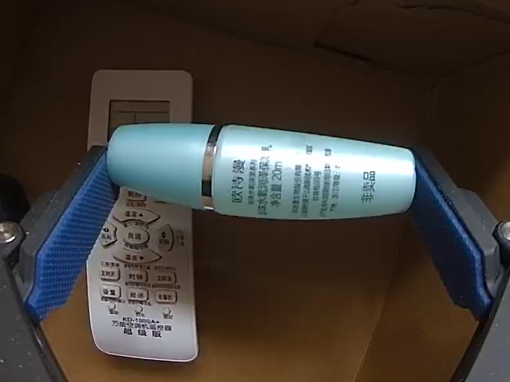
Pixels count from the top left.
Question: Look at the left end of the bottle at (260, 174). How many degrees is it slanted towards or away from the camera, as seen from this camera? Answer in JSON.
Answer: {"direction": "towards", "degrees": 1}

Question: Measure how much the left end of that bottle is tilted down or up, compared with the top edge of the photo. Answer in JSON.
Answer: {"direction": "up", "degrees": 6}

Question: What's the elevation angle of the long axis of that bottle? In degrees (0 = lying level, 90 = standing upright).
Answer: 3 deg

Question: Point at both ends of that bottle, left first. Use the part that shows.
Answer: (106, 152) and (414, 182)

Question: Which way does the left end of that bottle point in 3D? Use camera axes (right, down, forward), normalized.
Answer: x=-0.99, y=-0.10, z=-0.01

